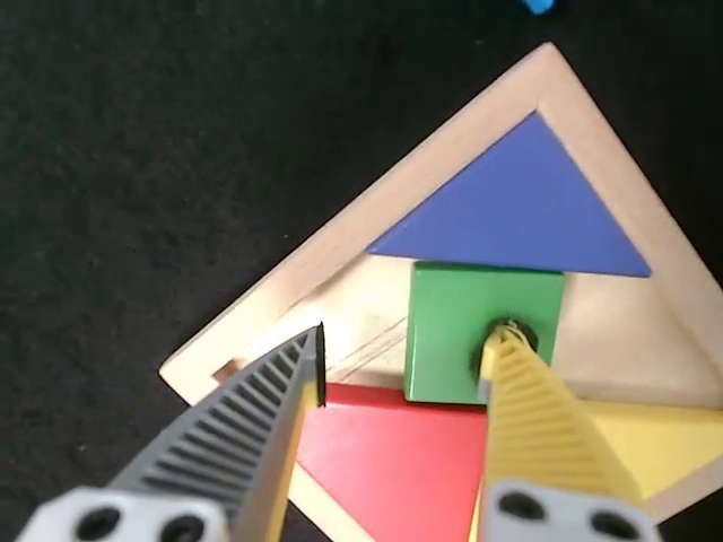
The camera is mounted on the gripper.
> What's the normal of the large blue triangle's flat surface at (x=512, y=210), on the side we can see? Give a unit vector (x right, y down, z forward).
(-0.01, 0.36, -0.93)
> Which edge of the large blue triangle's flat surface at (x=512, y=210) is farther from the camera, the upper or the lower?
The lower edge
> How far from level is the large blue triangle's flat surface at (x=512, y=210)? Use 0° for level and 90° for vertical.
1°
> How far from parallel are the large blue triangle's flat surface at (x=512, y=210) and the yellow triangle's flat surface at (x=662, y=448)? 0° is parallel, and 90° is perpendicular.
1°
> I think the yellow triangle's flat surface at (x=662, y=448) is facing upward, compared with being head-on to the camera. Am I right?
No
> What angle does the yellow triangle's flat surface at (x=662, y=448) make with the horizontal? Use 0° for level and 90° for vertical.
1°
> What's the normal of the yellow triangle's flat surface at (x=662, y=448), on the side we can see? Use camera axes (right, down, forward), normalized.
(-0.03, 0.35, -0.94)
